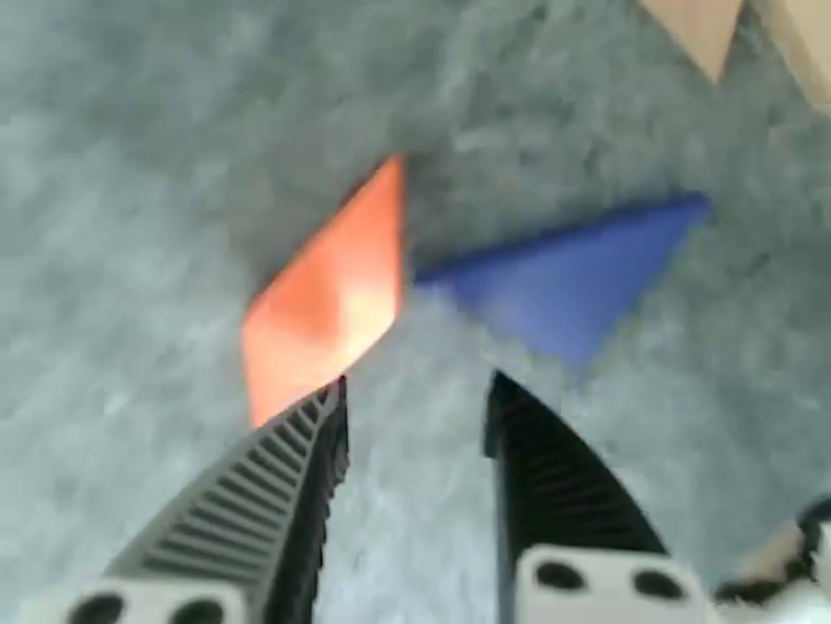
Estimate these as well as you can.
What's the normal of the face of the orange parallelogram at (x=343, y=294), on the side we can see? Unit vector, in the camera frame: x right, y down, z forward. [0.11, 0.43, -0.90]
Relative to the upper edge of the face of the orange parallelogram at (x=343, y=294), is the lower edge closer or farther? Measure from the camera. farther
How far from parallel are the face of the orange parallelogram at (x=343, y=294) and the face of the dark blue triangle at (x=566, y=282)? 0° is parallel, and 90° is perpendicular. 10 degrees
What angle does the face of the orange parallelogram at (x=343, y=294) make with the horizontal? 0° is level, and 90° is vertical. 3 degrees
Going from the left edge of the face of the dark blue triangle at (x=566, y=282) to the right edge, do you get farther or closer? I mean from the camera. farther
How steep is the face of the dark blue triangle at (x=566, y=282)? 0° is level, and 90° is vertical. 8 degrees
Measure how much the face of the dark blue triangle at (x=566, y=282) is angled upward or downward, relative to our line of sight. down by 34 degrees
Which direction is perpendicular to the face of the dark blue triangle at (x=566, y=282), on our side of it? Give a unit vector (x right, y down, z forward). [0.09, 0.58, -0.81]
